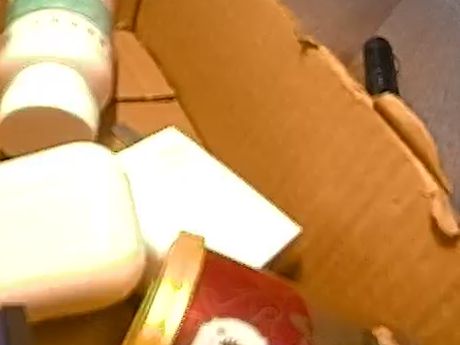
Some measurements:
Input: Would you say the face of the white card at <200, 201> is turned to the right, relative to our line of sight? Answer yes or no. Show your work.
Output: Normal (right, down, forward): (0.37, -0.72, -0.59)
Result: yes
